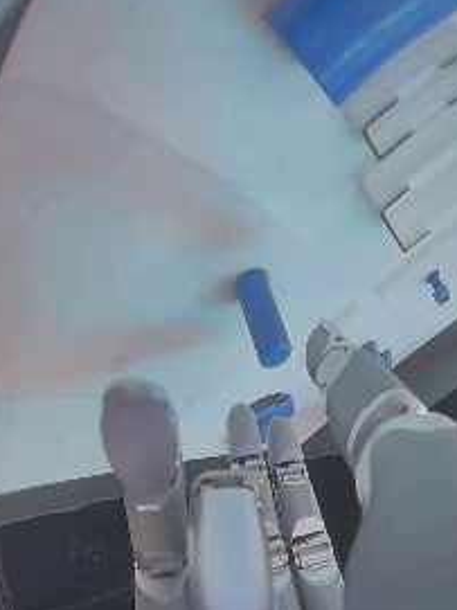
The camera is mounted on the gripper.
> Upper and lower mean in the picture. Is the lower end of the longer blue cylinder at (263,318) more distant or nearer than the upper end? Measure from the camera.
nearer
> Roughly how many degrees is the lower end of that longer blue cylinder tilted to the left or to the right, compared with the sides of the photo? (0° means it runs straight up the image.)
right by 19°
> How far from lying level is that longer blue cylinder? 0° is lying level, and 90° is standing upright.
87°
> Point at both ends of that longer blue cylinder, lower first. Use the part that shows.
(280,364) and (247,270)
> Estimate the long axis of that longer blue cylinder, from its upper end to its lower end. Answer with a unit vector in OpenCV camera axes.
[0.27, 0.71, -0.65]
